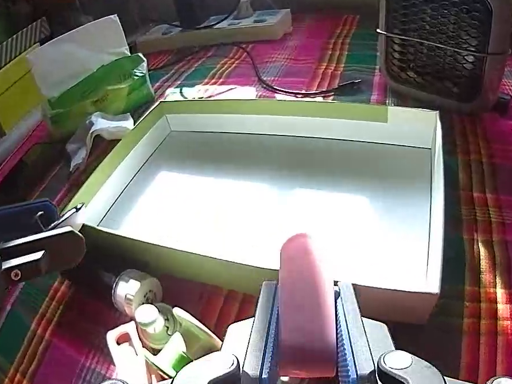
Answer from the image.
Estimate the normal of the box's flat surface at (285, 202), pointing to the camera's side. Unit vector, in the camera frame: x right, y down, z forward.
[-0.21, -0.69, -0.69]
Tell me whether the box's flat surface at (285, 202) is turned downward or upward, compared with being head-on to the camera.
upward
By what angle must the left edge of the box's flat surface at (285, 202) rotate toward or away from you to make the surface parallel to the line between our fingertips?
turn it toward me by 7°
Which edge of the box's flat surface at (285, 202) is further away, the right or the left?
the left edge
